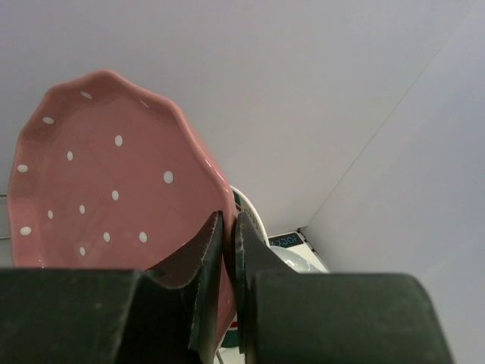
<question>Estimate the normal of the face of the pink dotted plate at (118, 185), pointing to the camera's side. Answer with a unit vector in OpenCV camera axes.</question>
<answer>[-0.44, 0.08, -0.90]</answer>
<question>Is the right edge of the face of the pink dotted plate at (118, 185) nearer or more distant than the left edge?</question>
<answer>nearer</answer>
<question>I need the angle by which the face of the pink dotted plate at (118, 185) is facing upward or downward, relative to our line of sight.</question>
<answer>8 deg down</answer>
